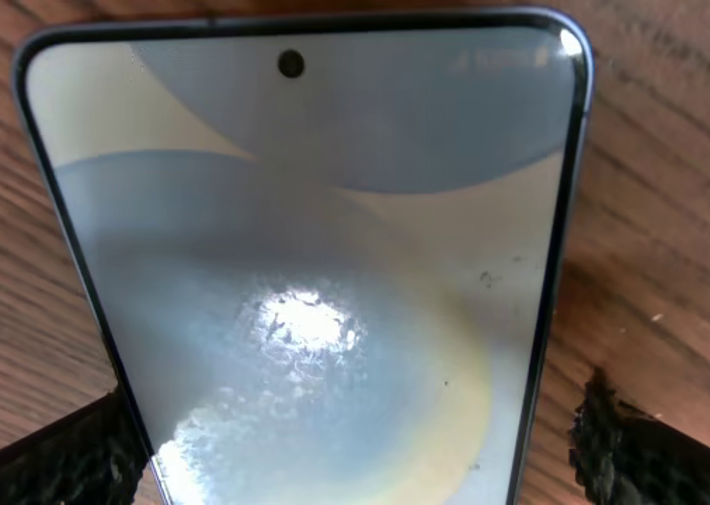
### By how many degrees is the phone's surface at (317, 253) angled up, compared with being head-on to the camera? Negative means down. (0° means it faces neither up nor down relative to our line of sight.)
-26

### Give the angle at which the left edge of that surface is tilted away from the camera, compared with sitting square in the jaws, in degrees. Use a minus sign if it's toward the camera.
1

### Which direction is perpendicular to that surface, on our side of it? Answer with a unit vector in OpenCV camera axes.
(-0.04, 0.43, -0.90)

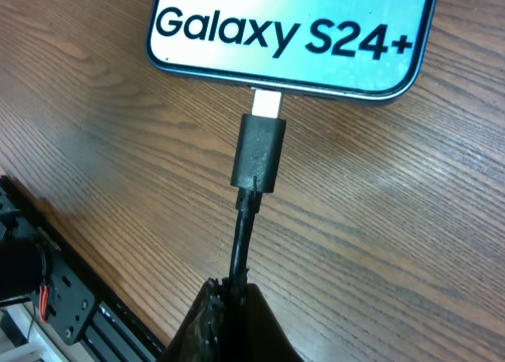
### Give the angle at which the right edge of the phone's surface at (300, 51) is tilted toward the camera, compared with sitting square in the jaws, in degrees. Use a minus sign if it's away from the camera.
11

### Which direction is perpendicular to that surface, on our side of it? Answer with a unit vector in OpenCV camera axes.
(-0.16, 0.07, -0.98)

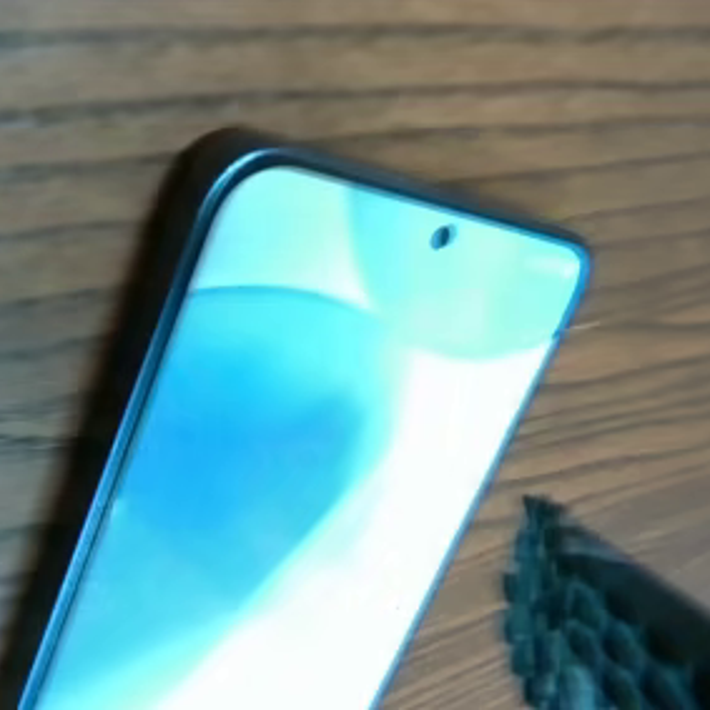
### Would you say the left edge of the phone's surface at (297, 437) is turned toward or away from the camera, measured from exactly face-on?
Toward

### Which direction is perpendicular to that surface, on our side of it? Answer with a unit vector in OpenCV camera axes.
(0.58, 0.47, -0.67)

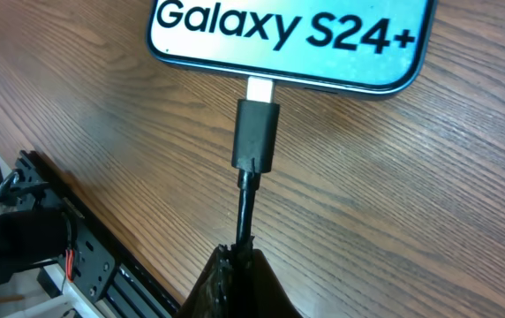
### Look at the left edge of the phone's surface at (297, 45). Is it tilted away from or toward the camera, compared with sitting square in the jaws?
Away

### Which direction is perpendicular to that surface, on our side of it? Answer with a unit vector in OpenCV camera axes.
(-0.23, -0.03, -0.97)

